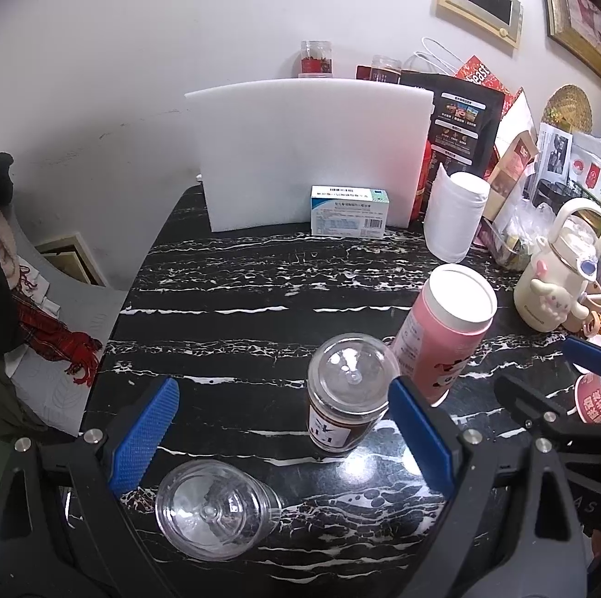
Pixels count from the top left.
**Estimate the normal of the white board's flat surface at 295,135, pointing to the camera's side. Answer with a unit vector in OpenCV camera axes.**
x=-0.03, y=0.79, z=-0.62

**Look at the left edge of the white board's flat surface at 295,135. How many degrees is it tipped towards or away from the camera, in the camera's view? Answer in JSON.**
{"direction": "away", "degrees": 2}

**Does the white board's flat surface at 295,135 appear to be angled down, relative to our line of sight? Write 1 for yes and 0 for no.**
1

